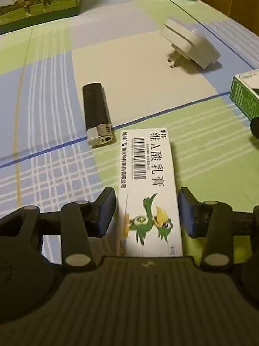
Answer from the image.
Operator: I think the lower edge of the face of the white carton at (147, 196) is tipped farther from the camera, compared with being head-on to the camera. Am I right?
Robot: No.
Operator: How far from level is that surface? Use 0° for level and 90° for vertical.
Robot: 4°.
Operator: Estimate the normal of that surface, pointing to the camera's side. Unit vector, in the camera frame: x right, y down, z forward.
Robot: [-0.13, -0.54, -0.83]
